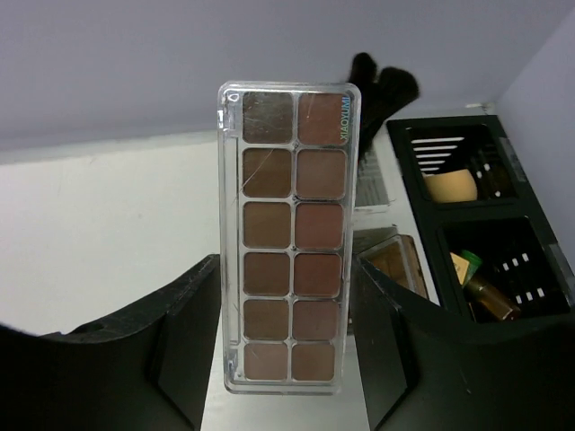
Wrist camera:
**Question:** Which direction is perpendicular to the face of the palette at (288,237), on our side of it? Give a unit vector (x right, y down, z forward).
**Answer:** x=0.04, y=0.22, z=-0.97

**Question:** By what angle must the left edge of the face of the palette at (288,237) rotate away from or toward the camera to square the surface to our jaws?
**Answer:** turn it away from the camera by 3°

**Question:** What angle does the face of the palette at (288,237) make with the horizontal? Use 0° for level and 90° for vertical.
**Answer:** 39°

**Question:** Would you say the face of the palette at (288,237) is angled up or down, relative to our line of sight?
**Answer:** down

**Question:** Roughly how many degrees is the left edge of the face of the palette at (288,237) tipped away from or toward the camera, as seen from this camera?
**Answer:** toward the camera by 2°

